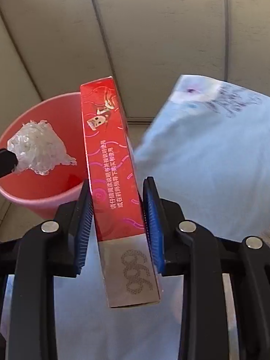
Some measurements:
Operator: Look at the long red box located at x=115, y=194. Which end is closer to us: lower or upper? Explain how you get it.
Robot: Ends: lower x=134, y=308; upper x=98, y=78
Axis, upper to lower (right, down, forward): (0.18, 0.94, -0.29)
Result: The lower end
